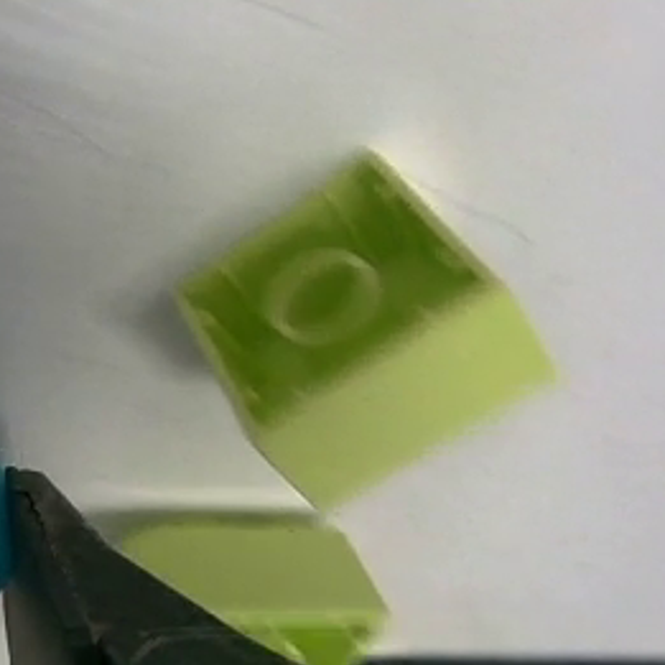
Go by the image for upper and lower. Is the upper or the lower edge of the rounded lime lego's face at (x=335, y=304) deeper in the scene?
The upper edge.
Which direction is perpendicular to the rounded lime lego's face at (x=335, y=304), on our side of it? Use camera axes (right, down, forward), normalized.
(-0.43, -0.59, -0.68)
